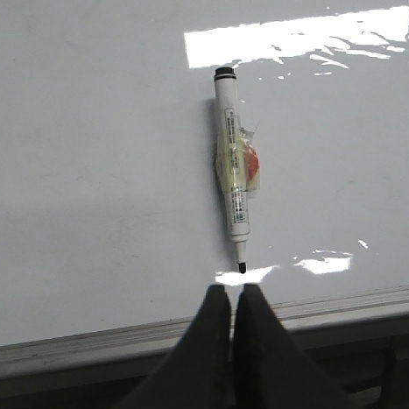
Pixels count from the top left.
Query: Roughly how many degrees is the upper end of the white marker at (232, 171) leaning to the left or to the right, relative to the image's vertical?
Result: Left by 5 deg.
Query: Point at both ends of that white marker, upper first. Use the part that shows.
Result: (223, 67) and (242, 272)
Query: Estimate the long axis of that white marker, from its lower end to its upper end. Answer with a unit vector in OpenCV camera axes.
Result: (-0.09, -1.00, 0.02)
